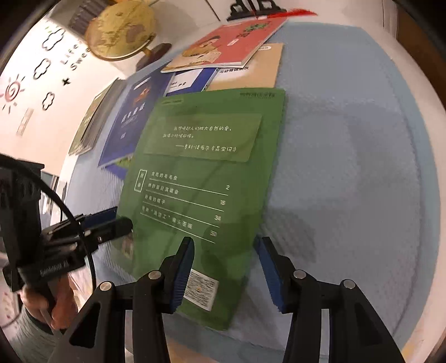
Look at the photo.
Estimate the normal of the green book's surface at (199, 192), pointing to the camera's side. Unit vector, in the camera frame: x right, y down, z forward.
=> (-0.37, -0.26, -0.89)
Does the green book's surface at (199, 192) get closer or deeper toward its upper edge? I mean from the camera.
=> deeper
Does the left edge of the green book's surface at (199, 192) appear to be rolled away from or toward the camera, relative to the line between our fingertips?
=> away
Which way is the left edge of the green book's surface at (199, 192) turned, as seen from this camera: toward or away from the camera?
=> away
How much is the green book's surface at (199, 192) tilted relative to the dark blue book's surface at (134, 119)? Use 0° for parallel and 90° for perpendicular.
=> 6 deg
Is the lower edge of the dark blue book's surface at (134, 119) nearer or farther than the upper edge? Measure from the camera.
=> nearer
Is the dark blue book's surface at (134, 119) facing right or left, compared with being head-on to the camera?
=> left
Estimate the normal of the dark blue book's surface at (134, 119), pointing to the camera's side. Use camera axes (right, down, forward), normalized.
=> (-0.45, -0.30, -0.84)
